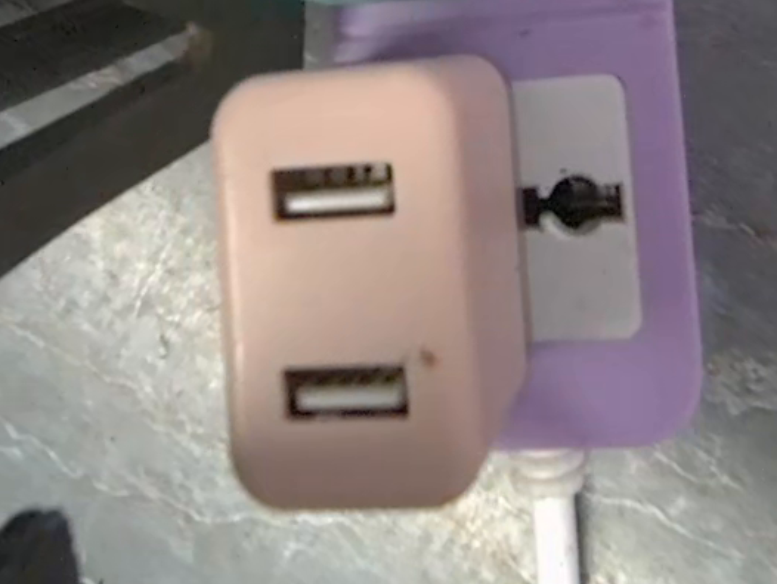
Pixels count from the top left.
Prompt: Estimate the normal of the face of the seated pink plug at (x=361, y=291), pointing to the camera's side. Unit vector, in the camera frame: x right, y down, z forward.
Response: (-0.19, 0.21, -0.96)

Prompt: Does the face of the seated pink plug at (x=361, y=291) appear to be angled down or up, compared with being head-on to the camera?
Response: down

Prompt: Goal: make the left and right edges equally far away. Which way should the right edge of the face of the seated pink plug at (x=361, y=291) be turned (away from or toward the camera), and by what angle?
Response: turn it away from the camera by 13 degrees

